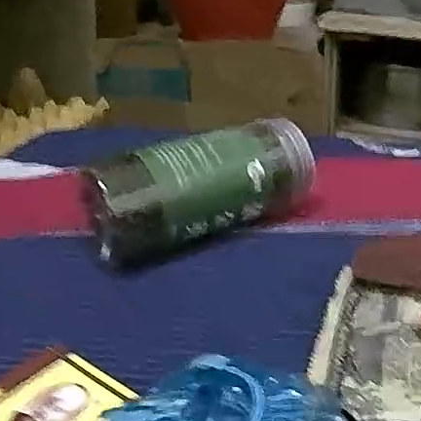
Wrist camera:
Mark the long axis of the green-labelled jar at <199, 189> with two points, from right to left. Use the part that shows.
<313, 152> and <88, 231>
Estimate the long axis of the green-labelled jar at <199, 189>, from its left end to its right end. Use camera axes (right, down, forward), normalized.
[0.83, -0.30, 0.47]
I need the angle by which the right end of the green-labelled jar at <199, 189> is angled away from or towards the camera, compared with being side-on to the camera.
Away by 29 degrees
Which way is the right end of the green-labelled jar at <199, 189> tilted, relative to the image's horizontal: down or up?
Up
